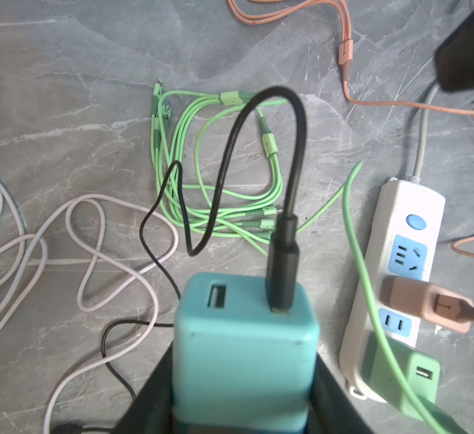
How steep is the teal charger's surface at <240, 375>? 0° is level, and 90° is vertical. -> 21 degrees
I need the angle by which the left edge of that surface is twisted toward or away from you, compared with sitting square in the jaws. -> 0 degrees
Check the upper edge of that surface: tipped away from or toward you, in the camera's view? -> Toward
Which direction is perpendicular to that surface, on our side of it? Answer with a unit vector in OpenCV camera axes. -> (-0.01, 0.24, -0.97)
